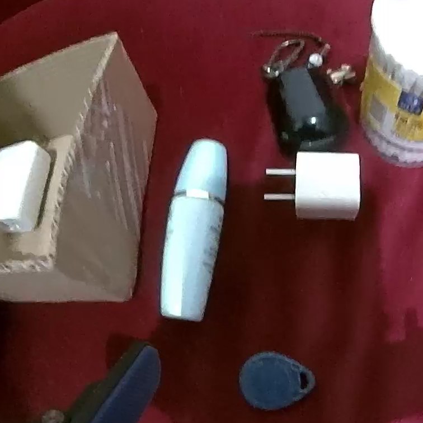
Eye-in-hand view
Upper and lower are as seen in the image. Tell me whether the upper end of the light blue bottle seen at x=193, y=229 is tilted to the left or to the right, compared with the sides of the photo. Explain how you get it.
Ends: upper x=210, y=139; lower x=181, y=320
Result: To the right
